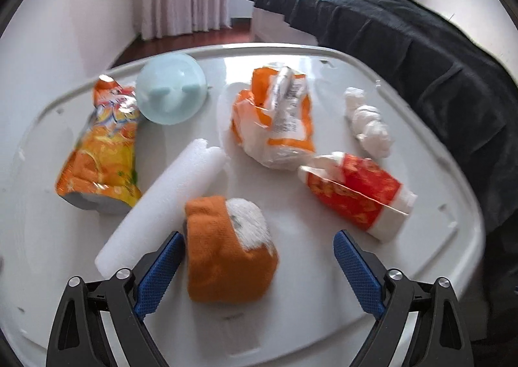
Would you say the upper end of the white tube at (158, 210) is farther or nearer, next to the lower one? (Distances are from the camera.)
Farther.
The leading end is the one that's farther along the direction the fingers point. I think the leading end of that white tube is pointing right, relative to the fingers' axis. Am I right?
Yep.
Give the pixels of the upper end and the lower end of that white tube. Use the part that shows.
(218, 145) and (105, 278)
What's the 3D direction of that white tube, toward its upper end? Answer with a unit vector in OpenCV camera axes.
[0.49, -0.69, 0.53]
